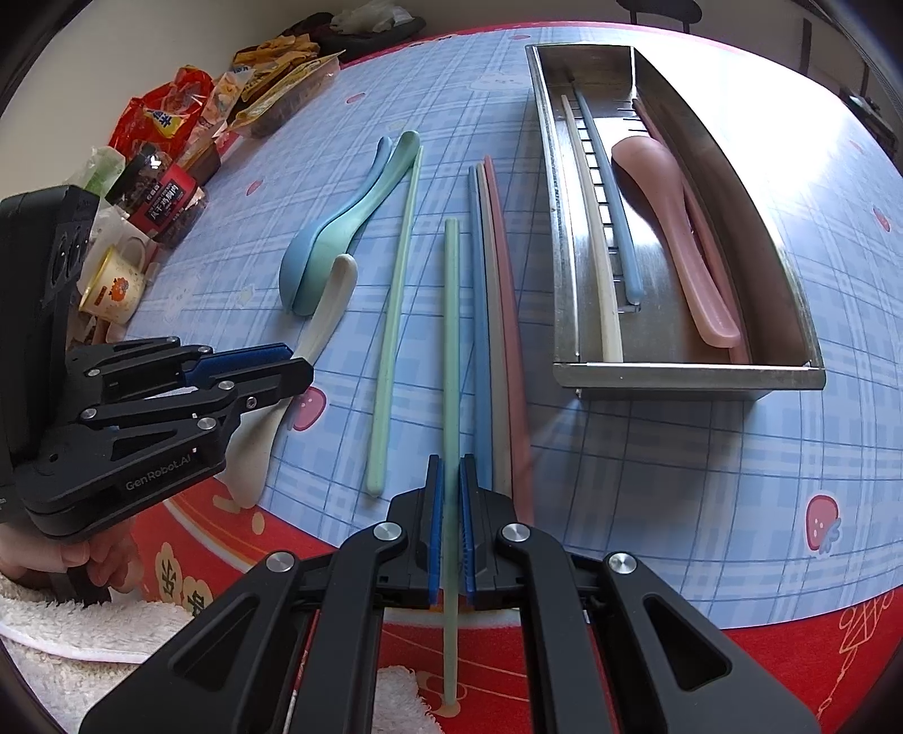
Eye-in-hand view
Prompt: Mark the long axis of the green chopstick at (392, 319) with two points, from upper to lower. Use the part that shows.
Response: (421, 145) and (375, 496)

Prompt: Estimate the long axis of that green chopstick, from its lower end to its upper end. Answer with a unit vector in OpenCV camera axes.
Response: (0.04, -0.93, 0.36)

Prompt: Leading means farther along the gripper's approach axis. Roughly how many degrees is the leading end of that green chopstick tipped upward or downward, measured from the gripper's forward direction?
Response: 56 degrees upward.

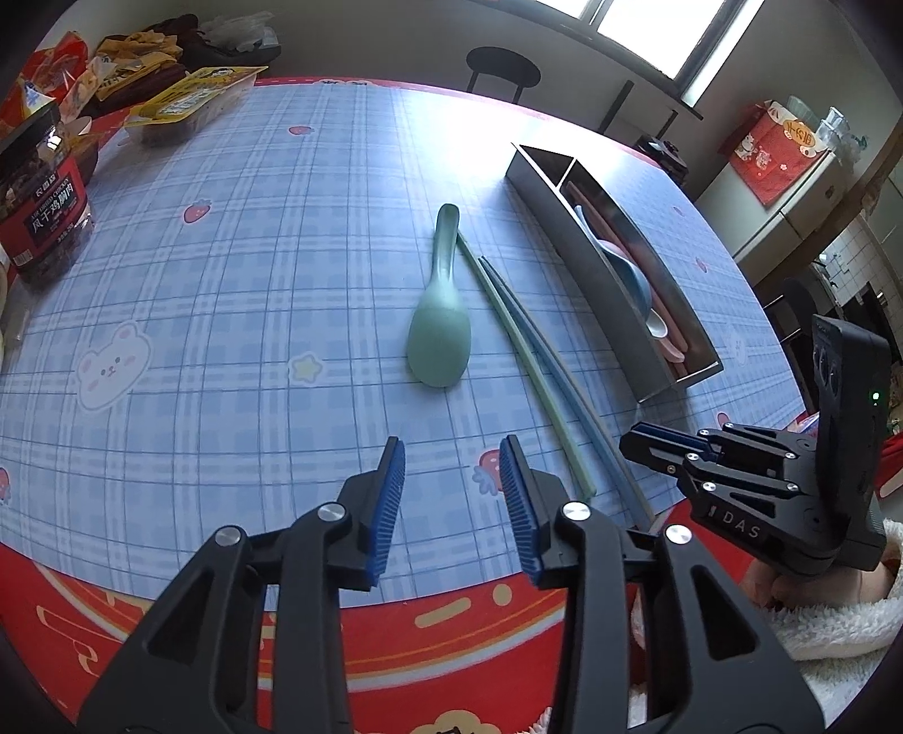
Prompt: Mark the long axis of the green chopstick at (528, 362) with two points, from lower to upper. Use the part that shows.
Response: (592, 497) and (456, 231)

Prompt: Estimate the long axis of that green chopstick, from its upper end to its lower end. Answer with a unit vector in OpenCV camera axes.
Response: (0.37, 0.86, -0.34)

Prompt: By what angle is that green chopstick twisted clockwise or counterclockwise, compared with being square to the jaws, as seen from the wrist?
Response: 27 degrees counterclockwise.

